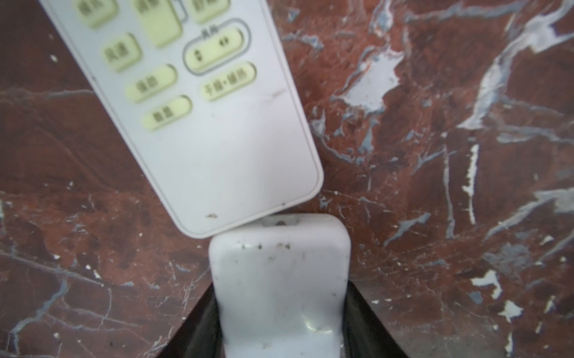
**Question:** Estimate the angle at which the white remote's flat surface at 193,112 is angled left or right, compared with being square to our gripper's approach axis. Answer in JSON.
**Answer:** {"direction": "left", "degrees": 4}

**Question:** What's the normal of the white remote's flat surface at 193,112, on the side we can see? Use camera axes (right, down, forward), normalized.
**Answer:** x=-0.05, y=0.33, z=-0.94

